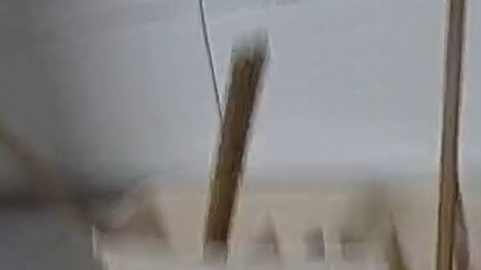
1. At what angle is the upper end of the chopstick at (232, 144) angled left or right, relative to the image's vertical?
right by 11°
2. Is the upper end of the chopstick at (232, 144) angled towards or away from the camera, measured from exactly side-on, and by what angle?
towards by 37°
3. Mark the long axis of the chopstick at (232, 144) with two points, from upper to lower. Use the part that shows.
(254, 38) and (213, 251)
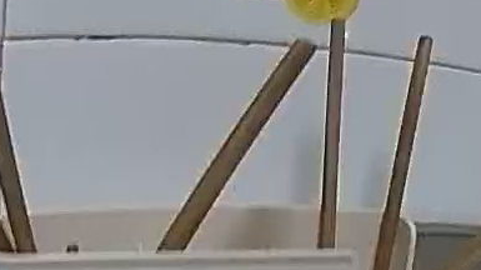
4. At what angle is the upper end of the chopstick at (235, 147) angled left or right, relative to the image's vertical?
right by 34°
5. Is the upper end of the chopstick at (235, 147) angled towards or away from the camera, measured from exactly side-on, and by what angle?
towards by 9°
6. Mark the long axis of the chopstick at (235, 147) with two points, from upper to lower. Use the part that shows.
(308, 42) and (167, 255)
